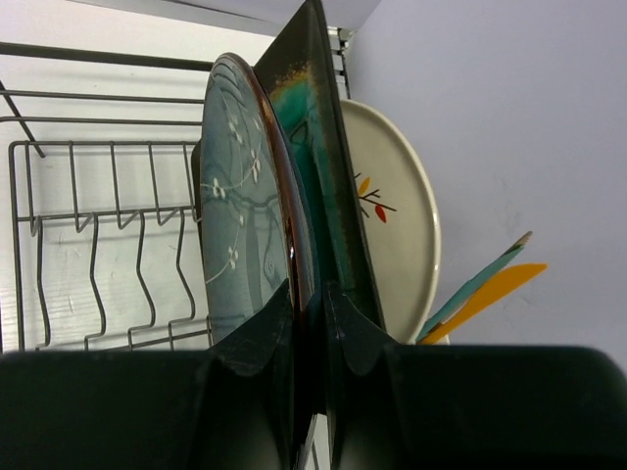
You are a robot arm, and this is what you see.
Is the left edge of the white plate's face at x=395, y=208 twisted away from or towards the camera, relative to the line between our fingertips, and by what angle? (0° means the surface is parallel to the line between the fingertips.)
away by 45 deg
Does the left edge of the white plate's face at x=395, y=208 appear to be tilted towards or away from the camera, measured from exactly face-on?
away
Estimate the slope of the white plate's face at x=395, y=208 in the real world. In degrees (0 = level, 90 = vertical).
72 deg
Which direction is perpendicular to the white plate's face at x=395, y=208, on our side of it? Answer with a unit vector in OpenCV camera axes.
x=-0.72, y=0.04, z=-0.70
